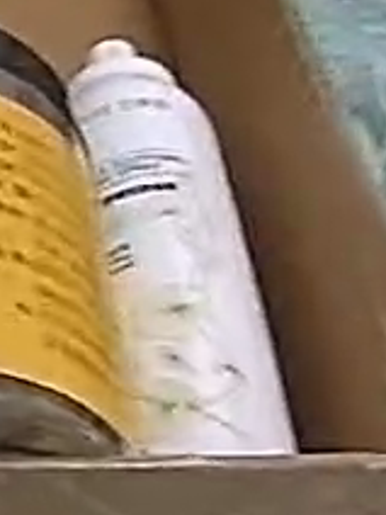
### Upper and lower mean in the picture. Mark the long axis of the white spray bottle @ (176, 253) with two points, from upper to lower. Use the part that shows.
(119, 35) and (224, 473)

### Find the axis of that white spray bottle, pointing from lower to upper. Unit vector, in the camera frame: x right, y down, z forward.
x=-0.17, y=-0.67, z=0.72

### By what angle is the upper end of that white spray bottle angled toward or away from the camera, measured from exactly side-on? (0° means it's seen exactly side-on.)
48 degrees away

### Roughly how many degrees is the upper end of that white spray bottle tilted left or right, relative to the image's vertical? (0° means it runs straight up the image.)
13 degrees left

